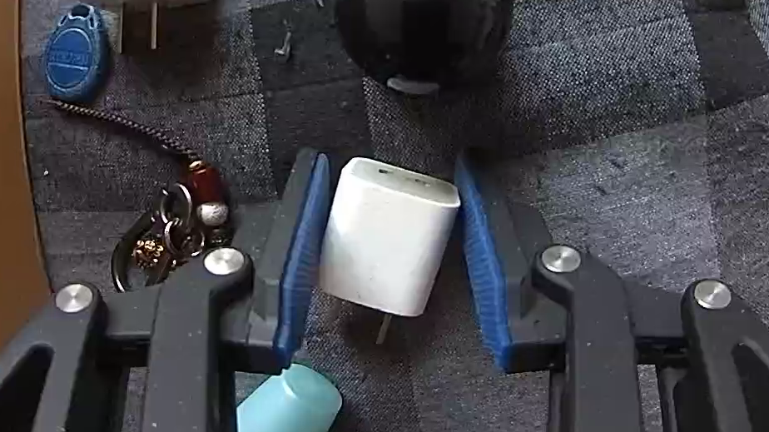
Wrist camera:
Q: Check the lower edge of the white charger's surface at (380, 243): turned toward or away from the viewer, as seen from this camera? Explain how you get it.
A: Normal (right, down, forward): [-0.09, 0.26, -0.96]
Result: away from the viewer
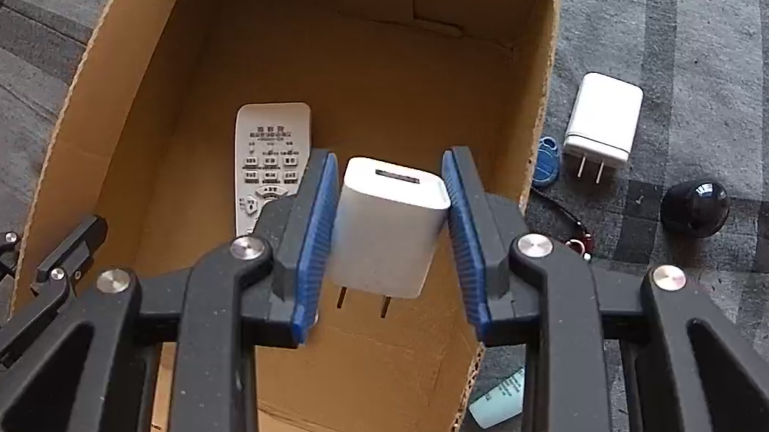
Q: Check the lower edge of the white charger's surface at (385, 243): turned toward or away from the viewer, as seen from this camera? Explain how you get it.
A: Normal (right, down, forward): [-0.09, 0.39, -0.92]
Result: away from the viewer
